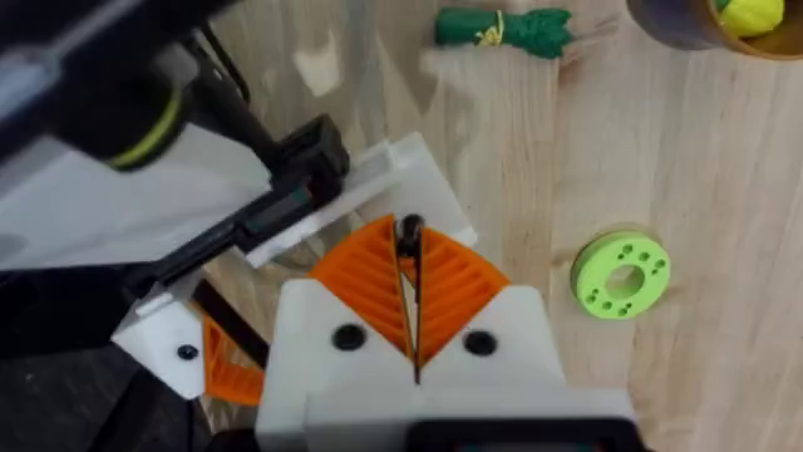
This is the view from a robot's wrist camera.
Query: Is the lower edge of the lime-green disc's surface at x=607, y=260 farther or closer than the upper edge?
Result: Farther
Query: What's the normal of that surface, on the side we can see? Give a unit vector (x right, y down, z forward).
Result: [0.06, 0.41, -0.91]
